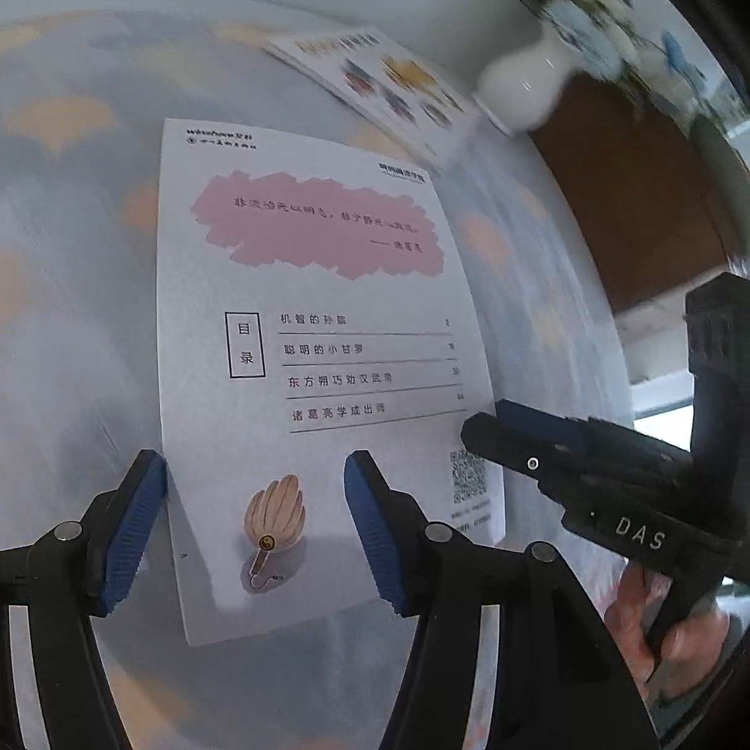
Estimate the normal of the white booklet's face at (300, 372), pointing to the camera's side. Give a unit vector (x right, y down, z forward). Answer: [0.58, -0.23, -0.78]
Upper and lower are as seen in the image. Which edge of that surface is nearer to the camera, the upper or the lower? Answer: the lower edge
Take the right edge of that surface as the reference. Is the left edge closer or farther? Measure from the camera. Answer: closer
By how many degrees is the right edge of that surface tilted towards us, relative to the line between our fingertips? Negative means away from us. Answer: -17
